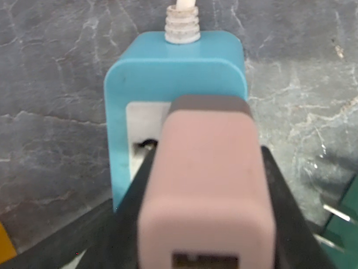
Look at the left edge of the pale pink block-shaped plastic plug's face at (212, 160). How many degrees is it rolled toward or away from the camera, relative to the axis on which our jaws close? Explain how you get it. Normal (right, down, forward): x=-0.01, y=-0.85, z=-0.53
Line between the fingertips: x=1.00, y=0.01, z=-0.07
Result: 1° toward
